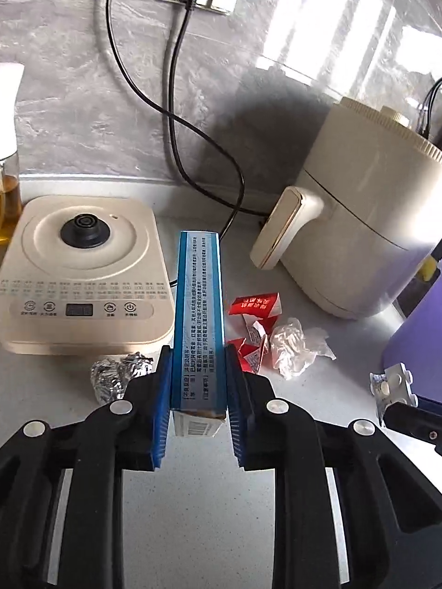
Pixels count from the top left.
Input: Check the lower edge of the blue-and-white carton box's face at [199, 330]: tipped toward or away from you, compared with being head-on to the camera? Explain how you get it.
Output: Normal (right, down, forward): (0.05, -0.62, -0.79)
Result: toward me
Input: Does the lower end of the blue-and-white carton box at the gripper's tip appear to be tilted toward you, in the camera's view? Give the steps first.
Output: Ends: lower [200, 436]; upper [198, 230]
Axis, upper to lower (right, down, forward): (0.06, 0.79, -0.61)
Result: yes
